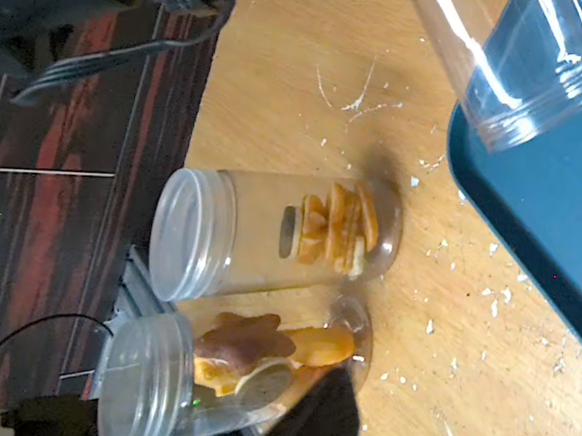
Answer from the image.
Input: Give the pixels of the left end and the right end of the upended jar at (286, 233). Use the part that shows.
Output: (150, 240) and (400, 228)
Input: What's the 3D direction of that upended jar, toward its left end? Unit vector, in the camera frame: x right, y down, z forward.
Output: [-0.83, -0.02, -0.56]
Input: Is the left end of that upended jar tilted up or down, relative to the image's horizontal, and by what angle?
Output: 3° down
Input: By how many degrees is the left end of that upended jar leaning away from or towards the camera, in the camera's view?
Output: 35° towards
